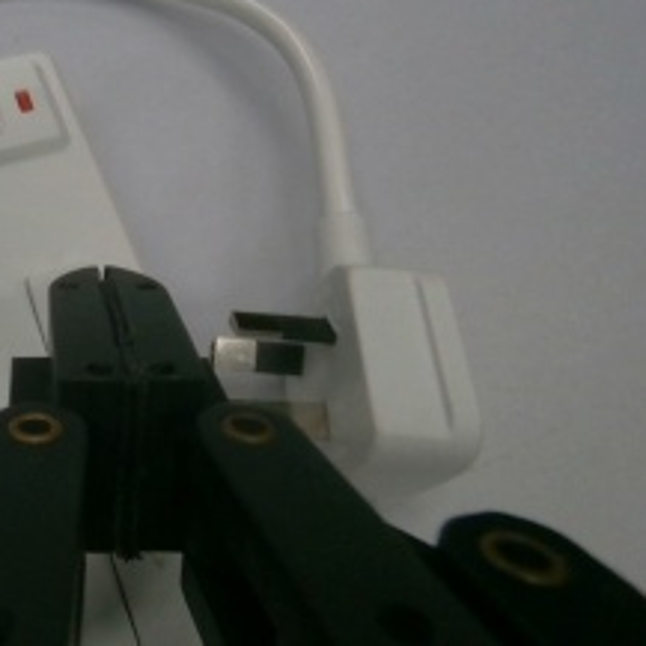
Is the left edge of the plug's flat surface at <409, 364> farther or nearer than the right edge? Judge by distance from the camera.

Nearer

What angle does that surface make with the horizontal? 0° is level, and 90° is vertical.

3 degrees

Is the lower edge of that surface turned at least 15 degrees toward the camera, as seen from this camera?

Yes

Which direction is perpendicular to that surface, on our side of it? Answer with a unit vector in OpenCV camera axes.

(0.28, -0.44, -0.85)

